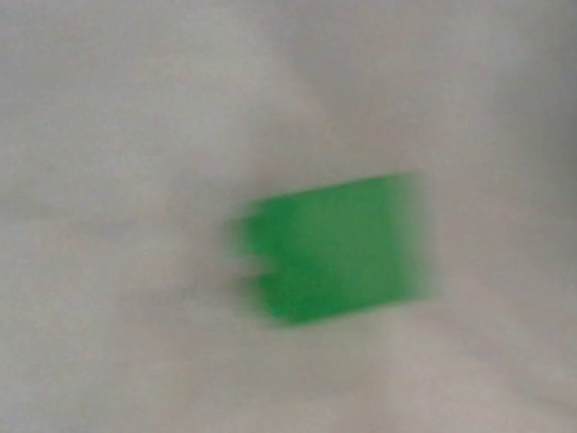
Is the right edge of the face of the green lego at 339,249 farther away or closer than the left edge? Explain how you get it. Normal (right, down, forward): (0.08, -0.04, -1.00)
Result: farther away
